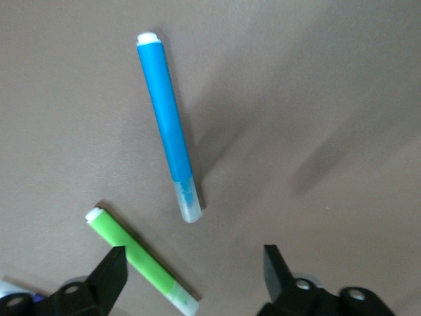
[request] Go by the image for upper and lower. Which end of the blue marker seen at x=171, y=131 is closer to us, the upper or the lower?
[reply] the upper end
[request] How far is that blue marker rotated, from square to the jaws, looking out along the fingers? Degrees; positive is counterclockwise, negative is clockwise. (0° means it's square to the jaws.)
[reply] 10
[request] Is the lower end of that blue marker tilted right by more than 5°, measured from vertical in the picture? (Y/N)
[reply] Y
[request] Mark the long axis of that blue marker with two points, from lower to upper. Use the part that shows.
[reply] x=194, y=221 and x=146, y=32
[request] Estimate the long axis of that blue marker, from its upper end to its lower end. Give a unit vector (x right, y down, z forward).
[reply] x=0.19, y=0.92, z=0.35
